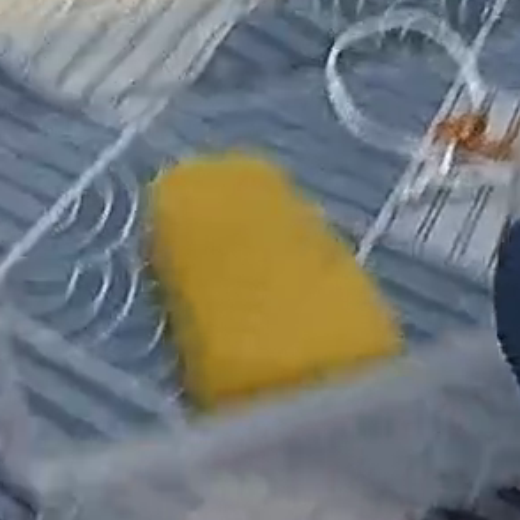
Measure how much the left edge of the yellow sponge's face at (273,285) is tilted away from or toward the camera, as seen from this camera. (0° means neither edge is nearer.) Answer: Toward by 3°.
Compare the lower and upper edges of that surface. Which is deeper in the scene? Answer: Upper.
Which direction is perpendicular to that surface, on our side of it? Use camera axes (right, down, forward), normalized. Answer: x=0.04, y=-0.60, z=-0.80
